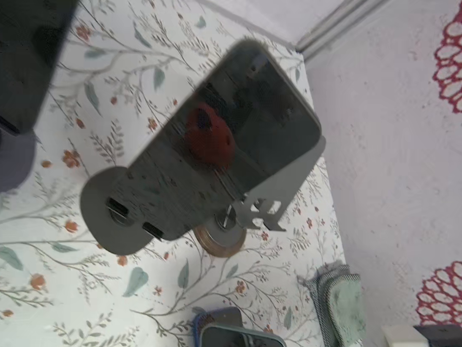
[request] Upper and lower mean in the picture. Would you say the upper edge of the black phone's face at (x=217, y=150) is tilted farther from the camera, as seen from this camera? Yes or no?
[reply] no
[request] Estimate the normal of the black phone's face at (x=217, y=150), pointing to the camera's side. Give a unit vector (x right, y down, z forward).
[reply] (-0.08, 0.57, -0.82)
